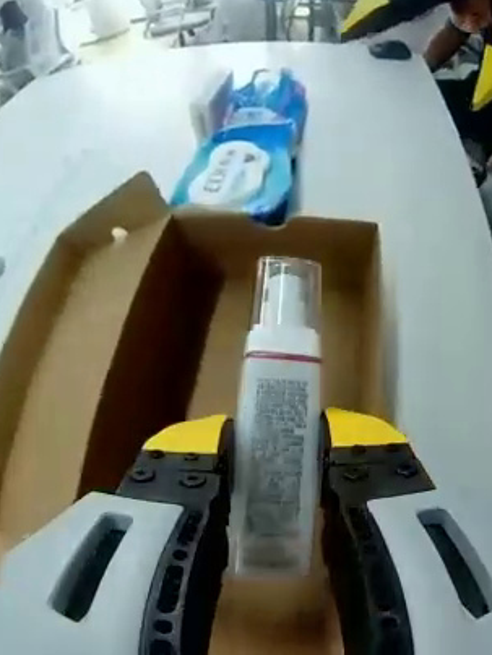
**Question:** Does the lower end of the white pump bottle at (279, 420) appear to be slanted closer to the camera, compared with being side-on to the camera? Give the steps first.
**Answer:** Ends: lower (269, 579); upper (288, 257)
Axis, upper to lower (right, down, forward): [-0.10, 0.90, -0.42]
Result: yes

